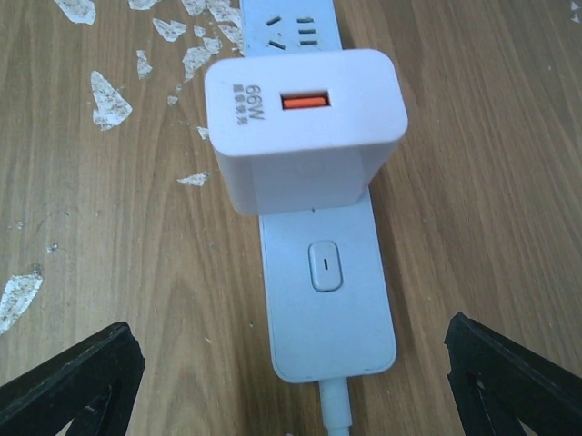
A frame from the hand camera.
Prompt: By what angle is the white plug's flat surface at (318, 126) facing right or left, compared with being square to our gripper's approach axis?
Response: 5° right

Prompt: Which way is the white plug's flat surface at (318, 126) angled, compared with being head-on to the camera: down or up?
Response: up

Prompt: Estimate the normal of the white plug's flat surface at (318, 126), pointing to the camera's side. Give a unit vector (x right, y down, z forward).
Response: [0.06, -0.29, -0.96]

